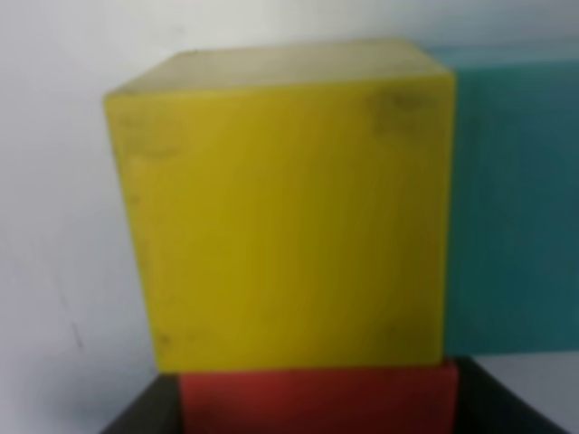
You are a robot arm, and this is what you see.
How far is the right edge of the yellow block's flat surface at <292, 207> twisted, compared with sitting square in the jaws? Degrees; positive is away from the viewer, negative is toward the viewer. -4
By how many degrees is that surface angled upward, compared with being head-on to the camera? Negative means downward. -23
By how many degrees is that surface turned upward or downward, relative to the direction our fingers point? down by 1 deg
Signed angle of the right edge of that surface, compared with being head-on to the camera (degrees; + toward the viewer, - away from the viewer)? 2
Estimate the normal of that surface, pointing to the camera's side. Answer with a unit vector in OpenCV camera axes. x=-0.04, y=0.40, z=-0.91
